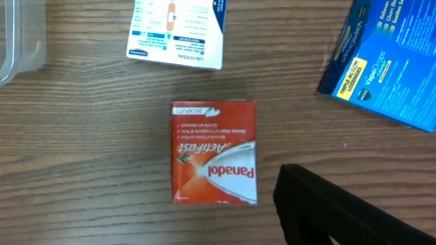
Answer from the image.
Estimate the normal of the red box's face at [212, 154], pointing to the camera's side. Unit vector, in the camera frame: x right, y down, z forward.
(0.20, 0.13, -0.97)
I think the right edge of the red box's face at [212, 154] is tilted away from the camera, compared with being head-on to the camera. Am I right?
Yes
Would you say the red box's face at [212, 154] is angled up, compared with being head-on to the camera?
No
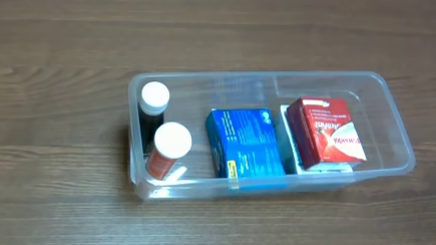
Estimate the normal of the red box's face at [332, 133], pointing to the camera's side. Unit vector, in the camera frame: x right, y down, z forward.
(0.52, -0.44, -0.73)
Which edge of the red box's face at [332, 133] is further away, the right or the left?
The right edge
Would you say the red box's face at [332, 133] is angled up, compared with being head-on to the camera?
Yes
